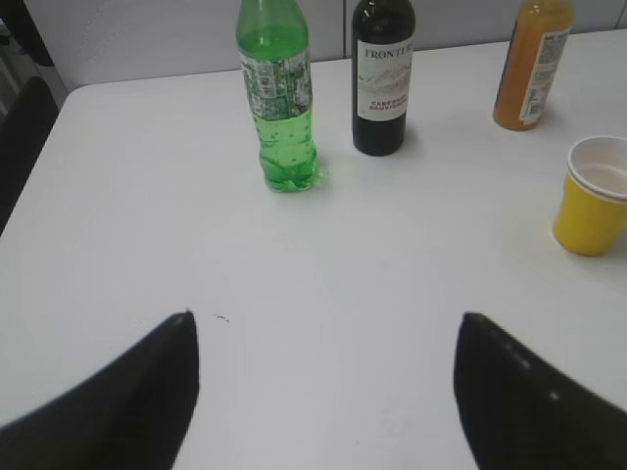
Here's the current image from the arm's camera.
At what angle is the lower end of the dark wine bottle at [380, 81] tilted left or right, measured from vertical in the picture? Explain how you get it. Ends: lower [377, 155]; upper [382, 0]
Result: Left by 2 degrees.
